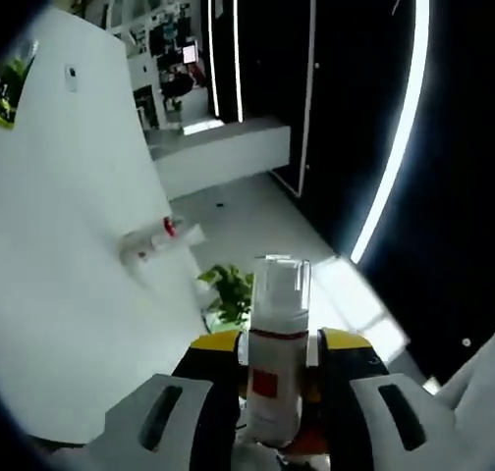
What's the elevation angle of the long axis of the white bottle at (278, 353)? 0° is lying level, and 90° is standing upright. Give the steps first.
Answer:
Ends: upper (284, 256); lower (271, 446)
Axis, lower to upper (right, down, forward): [0.10, -0.96, 0.24]
Up: [0.93, -0.34, 0.16]
Result: 28°.
